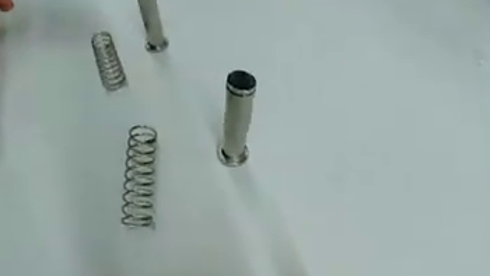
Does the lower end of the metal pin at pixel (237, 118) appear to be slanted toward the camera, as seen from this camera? No
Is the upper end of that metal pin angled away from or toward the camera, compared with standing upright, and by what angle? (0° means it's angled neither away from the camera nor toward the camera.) 0 deg
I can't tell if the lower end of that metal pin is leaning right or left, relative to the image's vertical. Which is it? Left
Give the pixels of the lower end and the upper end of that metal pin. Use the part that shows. (229, 166) and (244, 71)
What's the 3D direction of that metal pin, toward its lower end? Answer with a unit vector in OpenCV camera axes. (-0.13, 0.54, 0.83)
